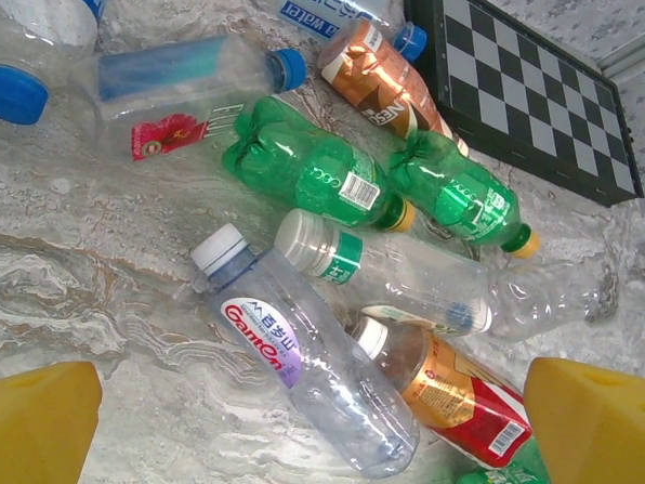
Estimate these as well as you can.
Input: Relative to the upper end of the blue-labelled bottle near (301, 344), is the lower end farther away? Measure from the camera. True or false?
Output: true
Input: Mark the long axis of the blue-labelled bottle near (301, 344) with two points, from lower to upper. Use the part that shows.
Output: (409, 463) and (206, 239)
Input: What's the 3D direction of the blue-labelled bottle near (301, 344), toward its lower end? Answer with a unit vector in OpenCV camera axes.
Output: [0.64, 0.75, 0.17]
